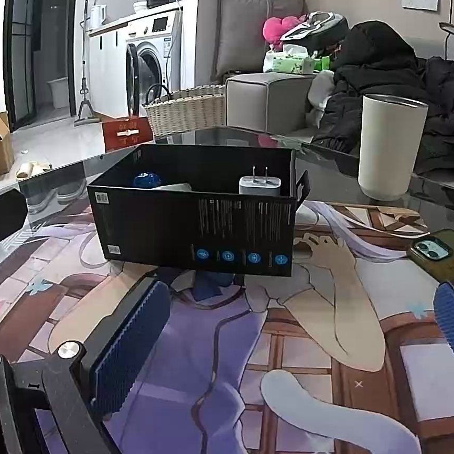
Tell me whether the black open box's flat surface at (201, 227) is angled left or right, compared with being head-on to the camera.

left

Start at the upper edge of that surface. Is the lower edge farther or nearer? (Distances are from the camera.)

farther

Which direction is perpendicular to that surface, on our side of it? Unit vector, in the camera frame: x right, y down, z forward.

[-0.15, 0.51, -0.85]

